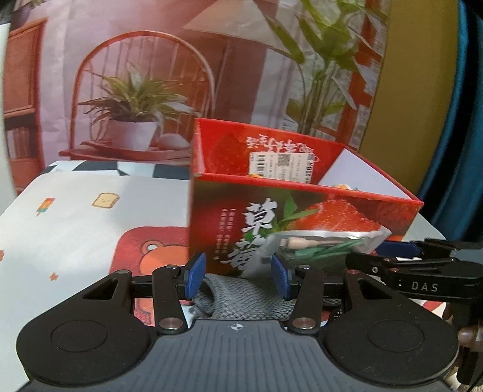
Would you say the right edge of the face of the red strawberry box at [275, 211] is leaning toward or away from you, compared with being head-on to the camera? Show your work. Normal (right, down, forward): x=0.16, y=0.50, z=-0.85
Result: away from me
